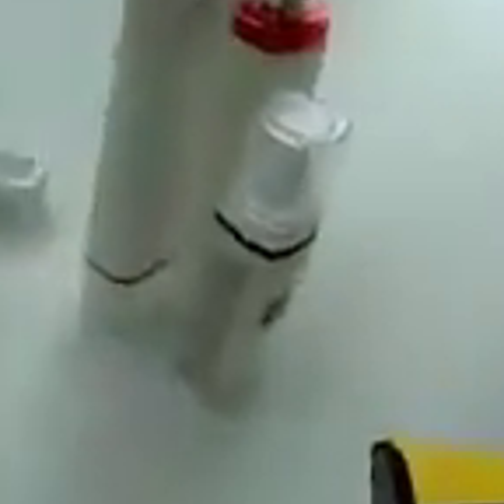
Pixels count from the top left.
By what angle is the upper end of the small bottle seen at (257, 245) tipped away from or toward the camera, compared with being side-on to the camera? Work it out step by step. Ends: upper (311, 96); lower (197, 390)
Axis, lower to upper (right, down, forward): x=0.28, y=-0.75, z=-0.60
Result: Toward by 38°.
